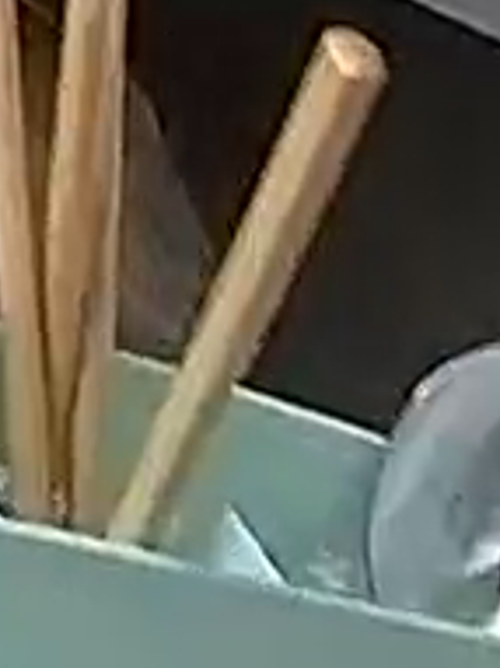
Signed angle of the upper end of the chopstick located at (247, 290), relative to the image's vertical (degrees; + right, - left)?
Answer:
25
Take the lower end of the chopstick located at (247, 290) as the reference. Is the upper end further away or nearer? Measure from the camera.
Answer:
Nearer.
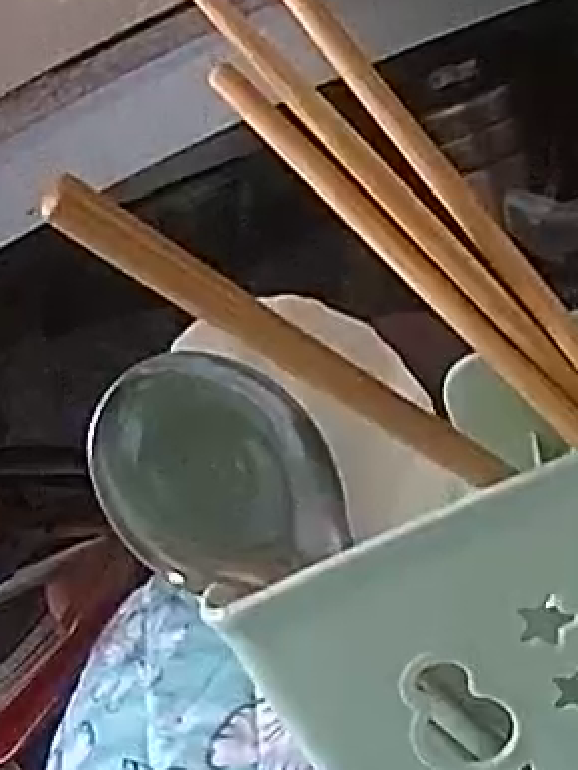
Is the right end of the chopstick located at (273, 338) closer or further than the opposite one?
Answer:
Further.
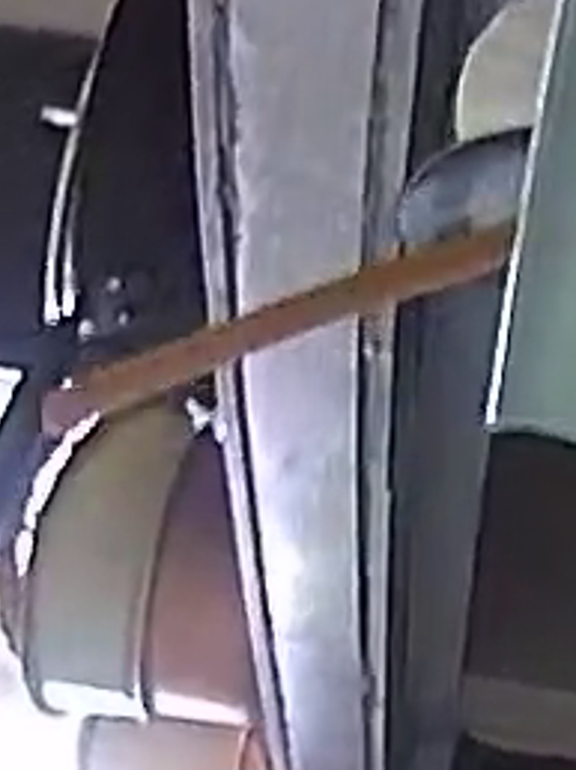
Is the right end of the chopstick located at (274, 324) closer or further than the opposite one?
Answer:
Closer.
